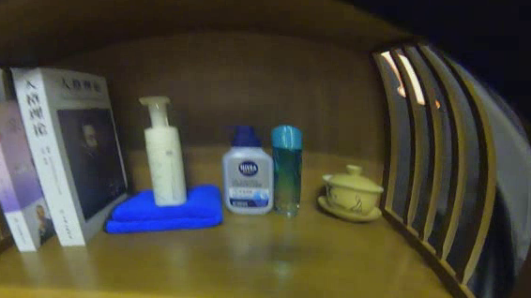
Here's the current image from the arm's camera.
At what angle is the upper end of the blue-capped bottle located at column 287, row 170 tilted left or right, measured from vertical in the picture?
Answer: Right by 1 degree
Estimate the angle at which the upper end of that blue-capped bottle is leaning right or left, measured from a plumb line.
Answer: 0 degrees
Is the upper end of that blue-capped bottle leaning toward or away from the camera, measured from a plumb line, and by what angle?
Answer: 0 degrees
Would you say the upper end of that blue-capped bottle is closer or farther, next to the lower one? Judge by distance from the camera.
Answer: Closer
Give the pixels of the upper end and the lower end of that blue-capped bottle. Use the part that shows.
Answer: column 286, row 125 and column 285, row 216
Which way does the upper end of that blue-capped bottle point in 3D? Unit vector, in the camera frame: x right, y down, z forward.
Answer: x=0.02, y=-0.99, z=-0.13
